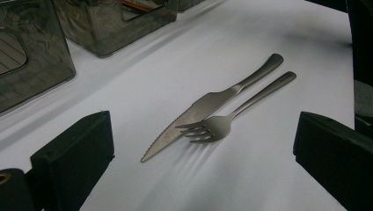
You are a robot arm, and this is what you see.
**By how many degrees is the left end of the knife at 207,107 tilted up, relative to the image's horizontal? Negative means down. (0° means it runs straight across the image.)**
-34

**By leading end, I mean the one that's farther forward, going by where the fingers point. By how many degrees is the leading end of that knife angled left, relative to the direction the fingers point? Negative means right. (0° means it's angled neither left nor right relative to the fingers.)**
-50

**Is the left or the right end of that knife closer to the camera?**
left

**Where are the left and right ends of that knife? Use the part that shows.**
136,154 and 282,57

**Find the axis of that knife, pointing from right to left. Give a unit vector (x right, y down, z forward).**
x=-0.74, y=0.45, z=-0.51

